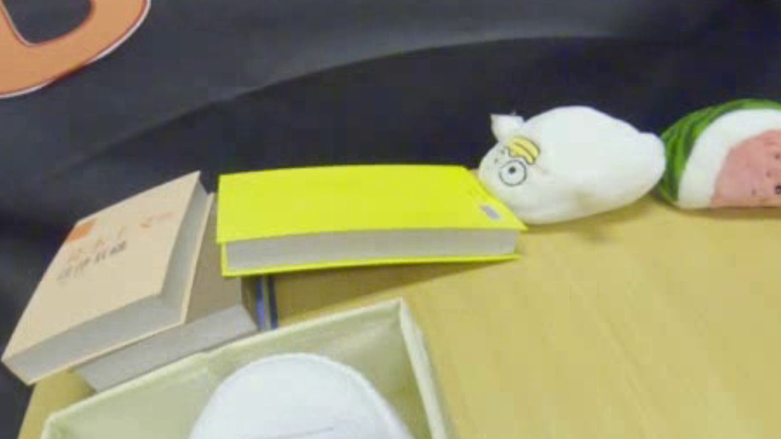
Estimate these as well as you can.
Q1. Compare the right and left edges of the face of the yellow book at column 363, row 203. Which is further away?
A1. right

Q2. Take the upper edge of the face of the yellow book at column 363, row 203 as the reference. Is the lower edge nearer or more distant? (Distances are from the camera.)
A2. nearer

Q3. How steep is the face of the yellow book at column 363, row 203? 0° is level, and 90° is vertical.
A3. 21 degrees

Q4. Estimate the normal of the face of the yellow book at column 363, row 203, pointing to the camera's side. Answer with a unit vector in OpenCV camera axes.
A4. x=0.11, y=-0.87, z=-0.48

